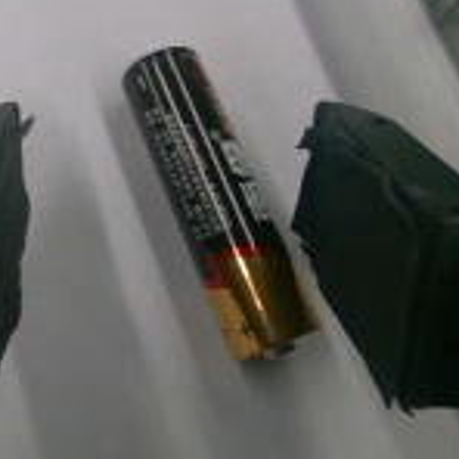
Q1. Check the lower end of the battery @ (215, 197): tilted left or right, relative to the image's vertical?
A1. right

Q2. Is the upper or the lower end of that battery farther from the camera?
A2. upper

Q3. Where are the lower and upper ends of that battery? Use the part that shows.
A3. (278, 355) and (157, 50)

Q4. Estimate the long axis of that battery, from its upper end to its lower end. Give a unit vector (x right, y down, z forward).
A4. (0.35, 0.92, -0.19)

